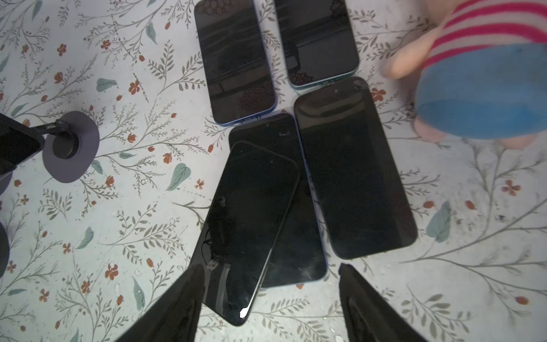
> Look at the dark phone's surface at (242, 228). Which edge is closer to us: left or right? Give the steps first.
Normal (right, down, forward): x=-0.15, y=-0.10, z=-0.98
Result: the right edge
